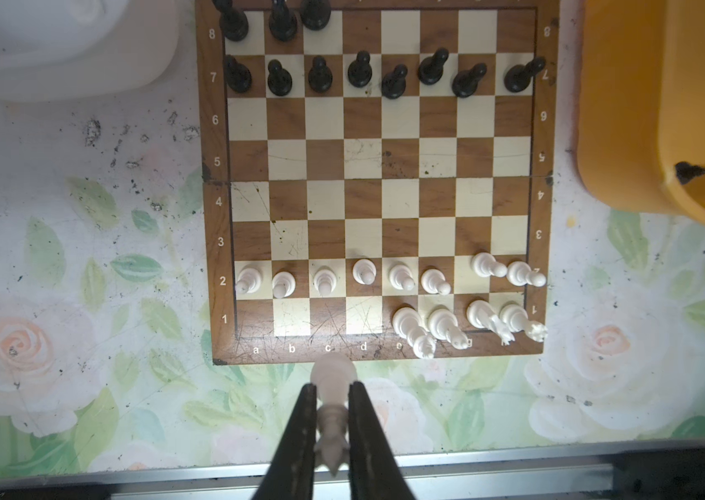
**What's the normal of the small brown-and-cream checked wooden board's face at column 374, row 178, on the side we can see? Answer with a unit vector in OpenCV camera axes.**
[0.08, 0.11, -0.99]

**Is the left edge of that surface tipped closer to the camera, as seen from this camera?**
Yes

